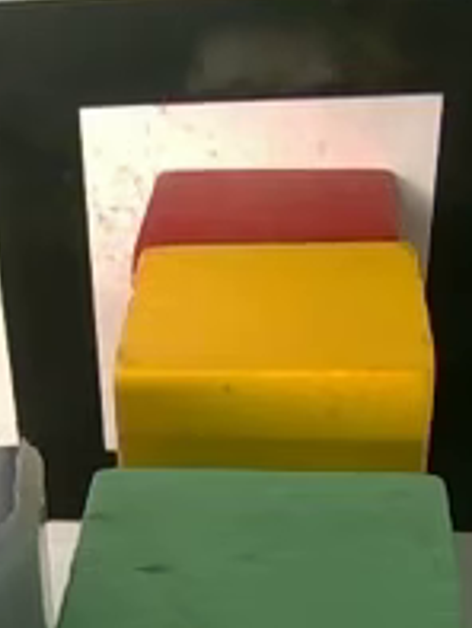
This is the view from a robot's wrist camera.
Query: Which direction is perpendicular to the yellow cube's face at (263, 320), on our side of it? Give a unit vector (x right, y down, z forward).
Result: [-0.02, -0.89, -0.46]
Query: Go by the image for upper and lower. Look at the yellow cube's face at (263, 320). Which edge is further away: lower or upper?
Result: upper
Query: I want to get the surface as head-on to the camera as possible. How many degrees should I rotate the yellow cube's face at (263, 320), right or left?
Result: turn it right by 2 degrees
